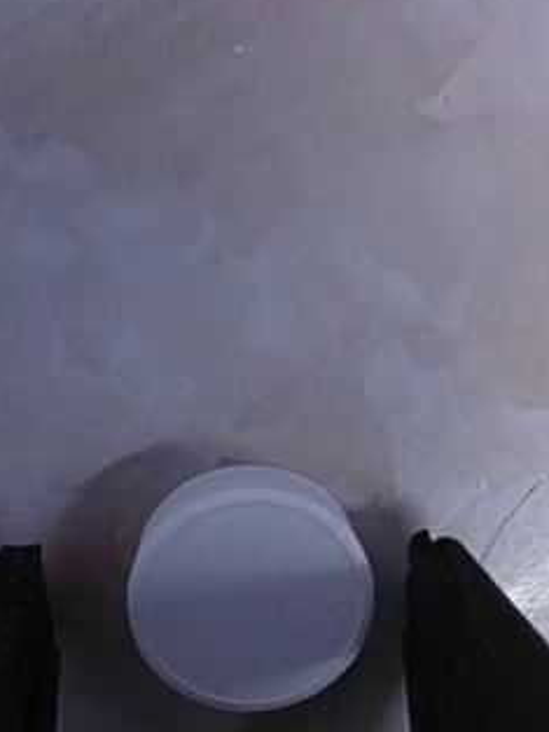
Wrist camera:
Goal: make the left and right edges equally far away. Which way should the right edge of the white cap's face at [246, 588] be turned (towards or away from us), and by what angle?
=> turn it 2° towards us
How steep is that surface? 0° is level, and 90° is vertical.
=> 2°
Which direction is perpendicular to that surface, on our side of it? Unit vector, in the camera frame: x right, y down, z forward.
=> (0.06, 0.05, -1.00)
